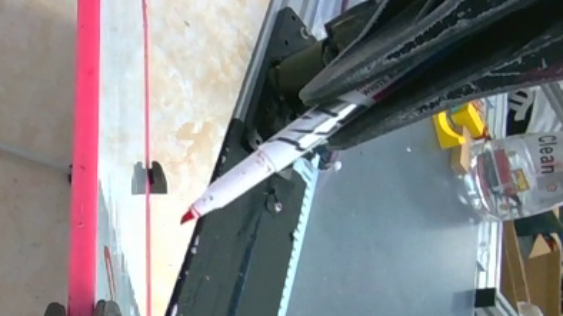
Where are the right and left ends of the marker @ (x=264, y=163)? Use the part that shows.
(x=356, y=100) and (x=180, y=220)
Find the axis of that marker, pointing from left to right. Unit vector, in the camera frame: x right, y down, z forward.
[0.82, -0.57, 0.02]
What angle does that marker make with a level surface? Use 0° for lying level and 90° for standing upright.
54°
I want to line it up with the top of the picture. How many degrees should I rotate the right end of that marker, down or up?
turn it 34° down
